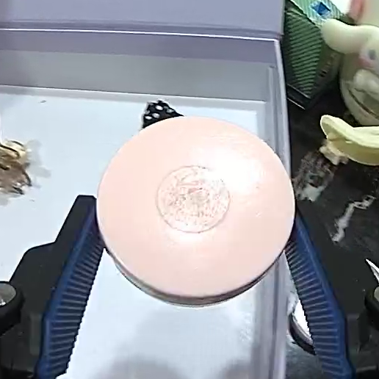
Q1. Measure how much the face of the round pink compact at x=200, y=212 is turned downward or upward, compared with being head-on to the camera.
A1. up by 19°

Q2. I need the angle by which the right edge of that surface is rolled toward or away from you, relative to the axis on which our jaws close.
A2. 0°

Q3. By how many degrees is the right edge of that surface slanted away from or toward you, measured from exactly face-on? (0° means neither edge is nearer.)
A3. away by 2°

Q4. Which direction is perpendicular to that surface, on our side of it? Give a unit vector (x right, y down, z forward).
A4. (0.01, -0.37, -0.93)

